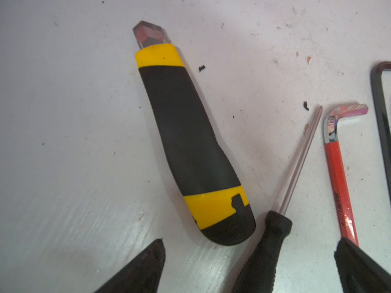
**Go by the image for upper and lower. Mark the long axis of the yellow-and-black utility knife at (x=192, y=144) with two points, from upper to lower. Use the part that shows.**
(x=141, y=21) and (x=234, y=246)

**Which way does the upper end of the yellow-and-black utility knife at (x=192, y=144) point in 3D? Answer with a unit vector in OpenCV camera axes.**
(-0.38, -0.91, 0.18)

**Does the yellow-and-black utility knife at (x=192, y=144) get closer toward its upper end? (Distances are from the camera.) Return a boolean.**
false

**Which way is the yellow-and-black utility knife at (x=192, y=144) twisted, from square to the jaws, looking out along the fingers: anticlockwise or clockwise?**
anticlockwise

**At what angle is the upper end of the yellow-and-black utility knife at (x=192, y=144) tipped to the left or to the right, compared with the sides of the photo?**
left by 23°

